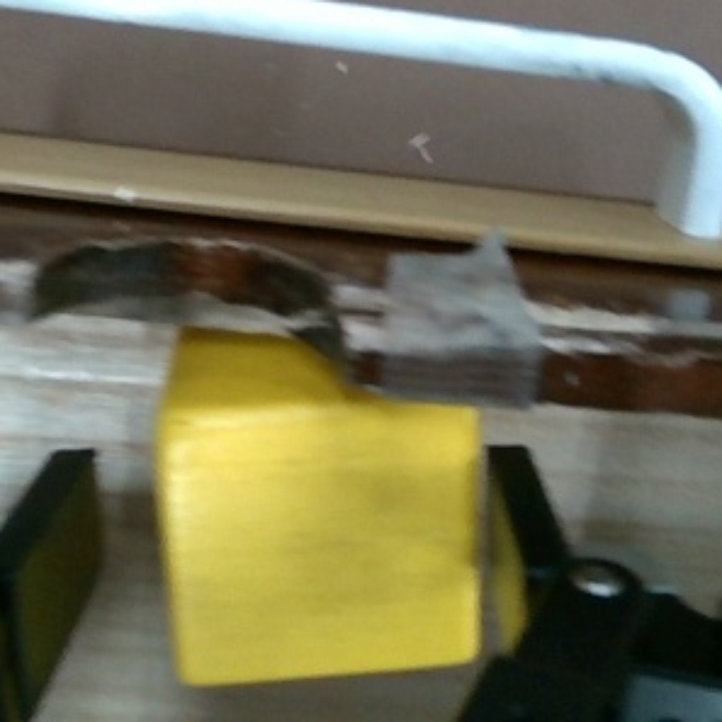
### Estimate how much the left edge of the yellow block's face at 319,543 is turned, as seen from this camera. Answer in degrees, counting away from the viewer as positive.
-4

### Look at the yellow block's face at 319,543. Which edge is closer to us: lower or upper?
Upper.

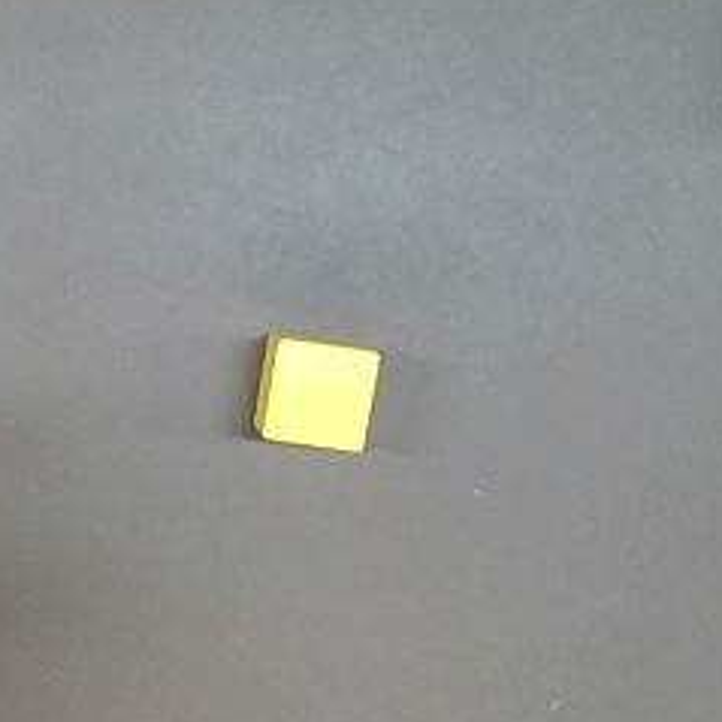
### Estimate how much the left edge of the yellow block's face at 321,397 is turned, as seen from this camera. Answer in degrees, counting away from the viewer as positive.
-5

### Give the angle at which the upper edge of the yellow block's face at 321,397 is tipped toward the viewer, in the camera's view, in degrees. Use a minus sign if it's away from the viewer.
5

